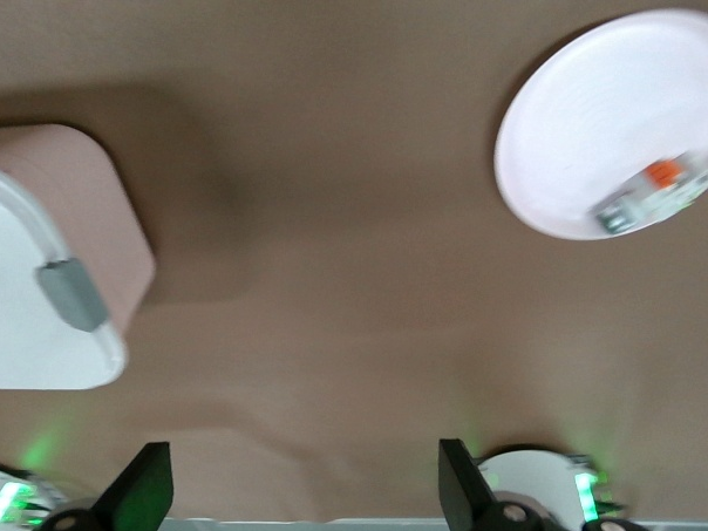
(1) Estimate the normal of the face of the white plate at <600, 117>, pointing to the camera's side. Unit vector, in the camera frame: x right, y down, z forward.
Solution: [-0.06, 0.60, -0.80]
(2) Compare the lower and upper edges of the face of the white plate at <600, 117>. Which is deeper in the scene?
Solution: lower
